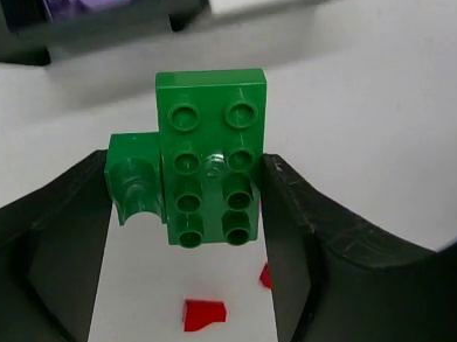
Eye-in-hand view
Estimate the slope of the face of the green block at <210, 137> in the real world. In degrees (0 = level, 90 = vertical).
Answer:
25 degrees
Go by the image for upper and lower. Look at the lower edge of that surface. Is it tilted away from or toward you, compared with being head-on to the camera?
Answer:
Away from me
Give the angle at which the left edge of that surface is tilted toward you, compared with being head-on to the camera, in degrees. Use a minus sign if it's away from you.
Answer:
4
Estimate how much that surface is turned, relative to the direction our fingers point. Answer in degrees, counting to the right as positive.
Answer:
3
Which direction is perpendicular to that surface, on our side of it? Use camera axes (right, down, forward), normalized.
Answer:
x=0.09, y=0.59, z=-0.80
